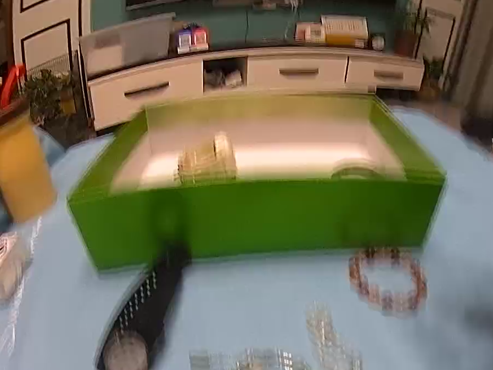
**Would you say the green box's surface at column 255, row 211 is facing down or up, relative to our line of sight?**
Down.

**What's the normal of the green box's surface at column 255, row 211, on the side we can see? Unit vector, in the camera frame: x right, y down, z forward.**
(-0.02, 0.51, -0.86)

